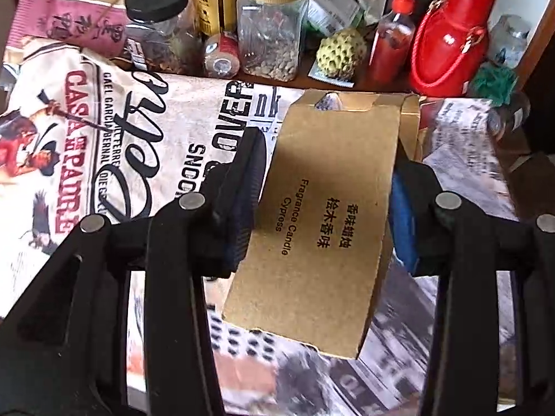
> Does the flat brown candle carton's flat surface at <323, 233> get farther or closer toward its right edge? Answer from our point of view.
Closer.
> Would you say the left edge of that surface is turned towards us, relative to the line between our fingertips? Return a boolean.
False
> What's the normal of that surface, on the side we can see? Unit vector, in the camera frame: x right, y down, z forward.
(-0.28, -0.14, -0.95)
